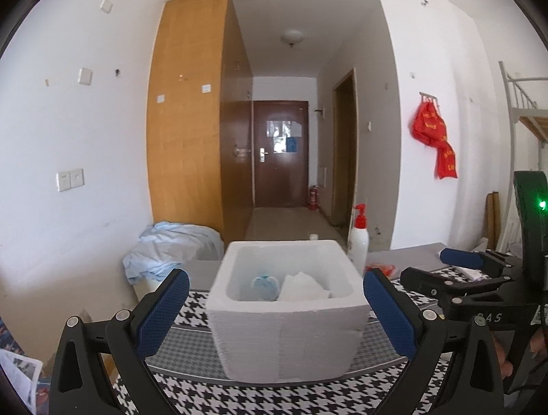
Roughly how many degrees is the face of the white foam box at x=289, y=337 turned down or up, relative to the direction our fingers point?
0 degrees
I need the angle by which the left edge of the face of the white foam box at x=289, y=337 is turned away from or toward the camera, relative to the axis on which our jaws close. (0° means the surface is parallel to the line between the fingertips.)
0 degrees
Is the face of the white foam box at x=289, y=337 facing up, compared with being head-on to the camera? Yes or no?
no
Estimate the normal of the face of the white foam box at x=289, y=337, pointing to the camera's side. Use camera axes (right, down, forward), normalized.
x=0.01, y=0.25, z=-0.97
